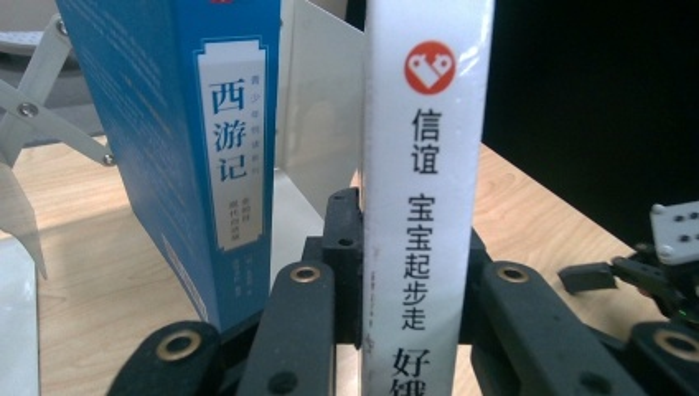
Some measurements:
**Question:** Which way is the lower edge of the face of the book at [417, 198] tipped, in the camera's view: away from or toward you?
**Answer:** Away.

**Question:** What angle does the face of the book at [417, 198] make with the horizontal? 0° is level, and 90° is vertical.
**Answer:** 62 deg.

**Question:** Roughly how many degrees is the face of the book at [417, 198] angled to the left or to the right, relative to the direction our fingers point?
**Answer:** Left by 1 deg.

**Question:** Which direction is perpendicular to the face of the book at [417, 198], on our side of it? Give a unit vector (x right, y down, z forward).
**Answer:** [-0.02, 0.24, -0.97]

